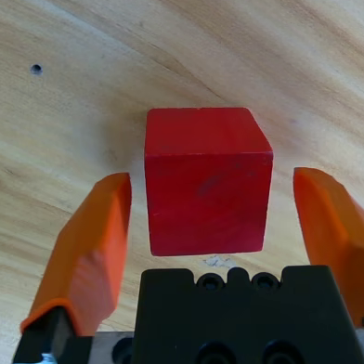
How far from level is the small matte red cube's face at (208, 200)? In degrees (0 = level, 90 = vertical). 1°.
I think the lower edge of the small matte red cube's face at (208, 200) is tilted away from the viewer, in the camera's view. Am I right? Yes.
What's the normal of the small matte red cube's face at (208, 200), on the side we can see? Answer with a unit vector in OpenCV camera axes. [0.05, 0.53, -0.85]
